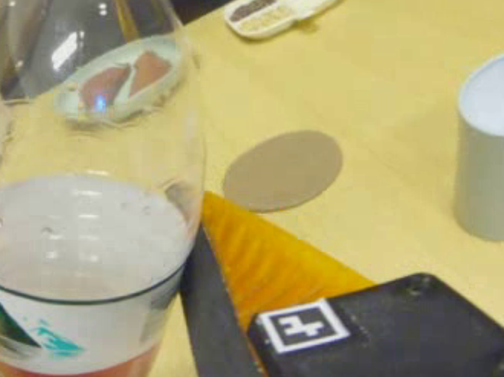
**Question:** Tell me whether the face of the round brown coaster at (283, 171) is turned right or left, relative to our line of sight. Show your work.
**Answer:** Normal (right, down, forward): x=-0.21, y=-0.70, z=-0.68
Result: left

